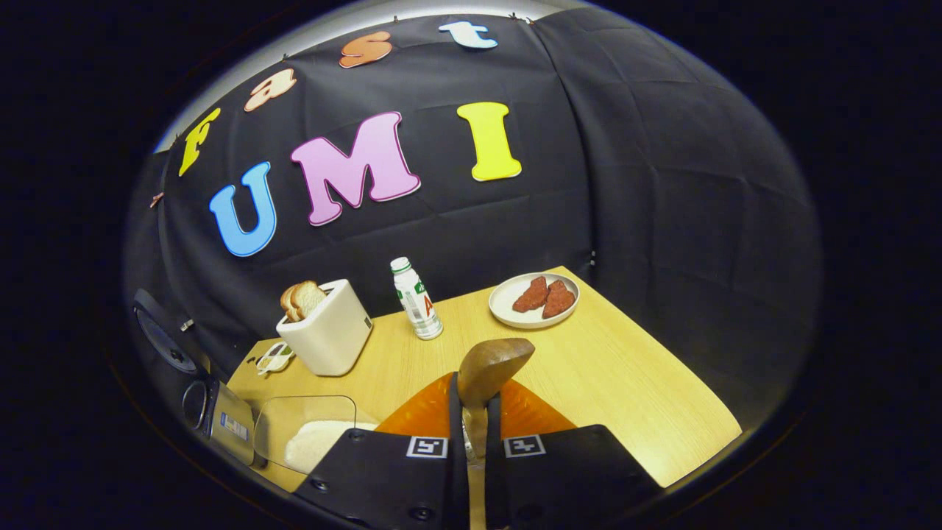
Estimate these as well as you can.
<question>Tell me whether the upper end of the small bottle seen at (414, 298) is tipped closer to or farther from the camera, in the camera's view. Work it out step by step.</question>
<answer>Ends: upper (396, 258); lower (434, 338)
Axis, lower to upper (right, down, forward): [-0.28, -0.92, -0.26]
Result: closer to the camera</answer>
